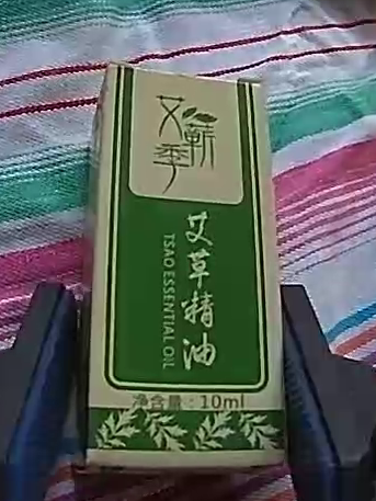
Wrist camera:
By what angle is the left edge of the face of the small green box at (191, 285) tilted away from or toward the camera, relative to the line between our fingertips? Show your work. Normal (right, down, forward): x=0.19, y=-0.28, z=-0.94
Line between the fingertips: x=1.00, y=0.00, z=0.05
Result: toward the camera by 8°
